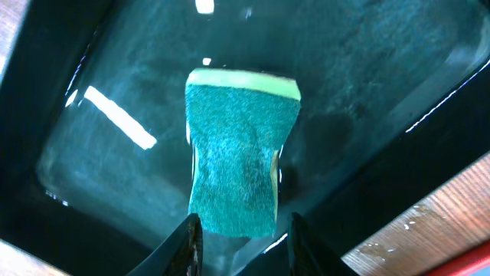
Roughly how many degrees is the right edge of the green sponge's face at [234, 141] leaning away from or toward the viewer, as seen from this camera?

5 degrees toward the viewer

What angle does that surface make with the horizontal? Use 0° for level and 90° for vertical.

0 degrees

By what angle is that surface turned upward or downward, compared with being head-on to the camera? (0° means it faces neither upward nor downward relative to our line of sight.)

24 degrees downward

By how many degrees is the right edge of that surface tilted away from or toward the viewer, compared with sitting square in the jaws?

3 degrees toward the viewer

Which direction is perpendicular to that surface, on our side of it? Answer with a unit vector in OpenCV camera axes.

(-0.05, 0.39, -0.92)

